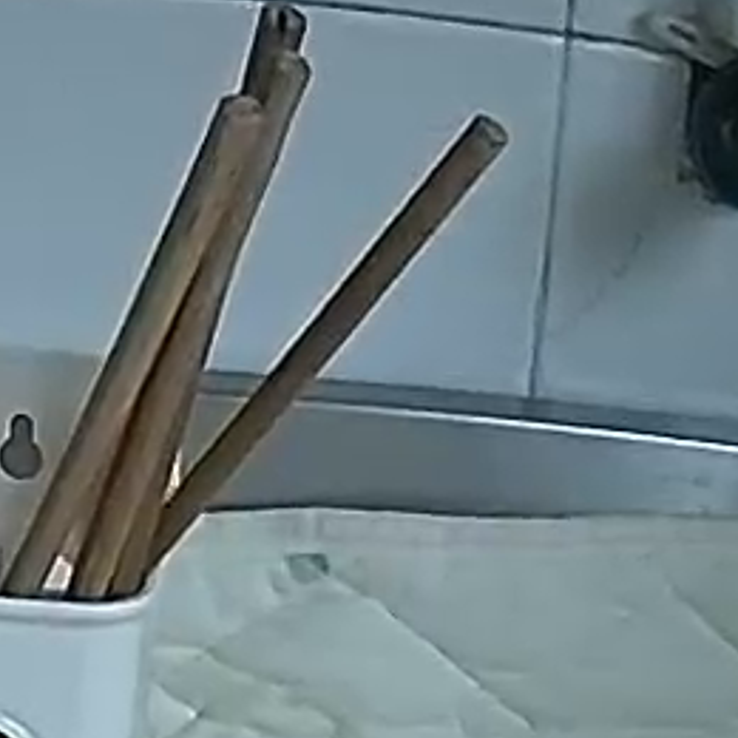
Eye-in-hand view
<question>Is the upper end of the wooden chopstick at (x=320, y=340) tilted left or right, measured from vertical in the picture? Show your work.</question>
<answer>Ends: upper (x=498, y=122); lower (x=141, y=559)
Result: right</answer>
